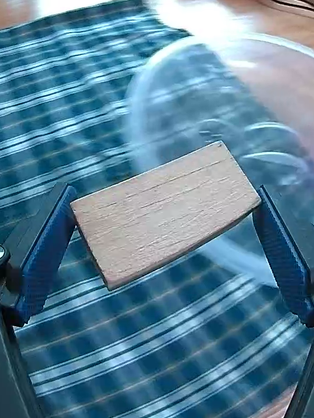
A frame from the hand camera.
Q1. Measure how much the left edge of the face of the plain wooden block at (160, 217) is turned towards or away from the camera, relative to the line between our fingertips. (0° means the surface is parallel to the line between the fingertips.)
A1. towards by 8°

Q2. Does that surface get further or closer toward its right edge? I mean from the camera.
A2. further

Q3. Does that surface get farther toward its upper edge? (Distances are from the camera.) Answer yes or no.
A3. yes

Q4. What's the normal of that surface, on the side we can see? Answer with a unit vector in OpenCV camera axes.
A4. x=0.14, y=-0.32, z=-0.94

